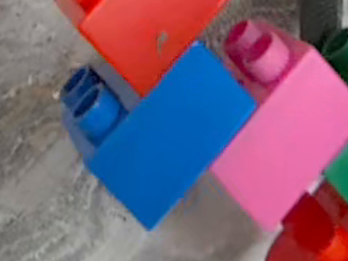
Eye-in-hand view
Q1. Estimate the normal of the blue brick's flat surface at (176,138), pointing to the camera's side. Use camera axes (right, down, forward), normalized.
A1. x=0.18, y=0.18, z=-0.97

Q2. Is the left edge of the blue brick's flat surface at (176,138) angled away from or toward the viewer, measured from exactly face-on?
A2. Toward the viewer

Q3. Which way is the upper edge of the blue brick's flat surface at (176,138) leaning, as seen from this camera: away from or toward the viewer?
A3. Toward the viewer

